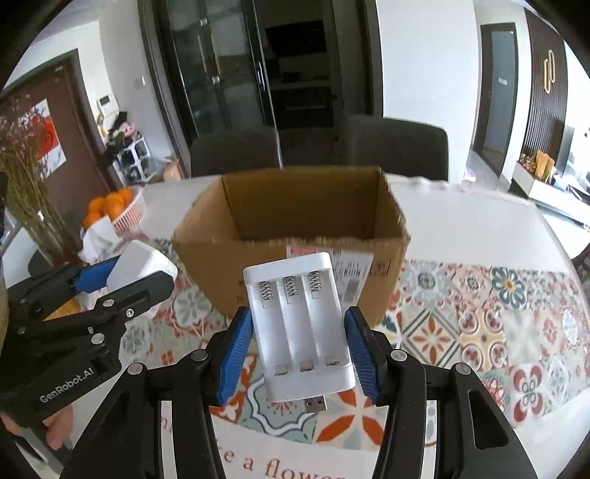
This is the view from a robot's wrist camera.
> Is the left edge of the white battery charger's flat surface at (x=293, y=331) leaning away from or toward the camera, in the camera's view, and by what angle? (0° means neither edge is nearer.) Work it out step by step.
Normal (right, down, forward): x=-0.02, y=-0.41, z=-0.91
Result: away from the camera by 2 deg
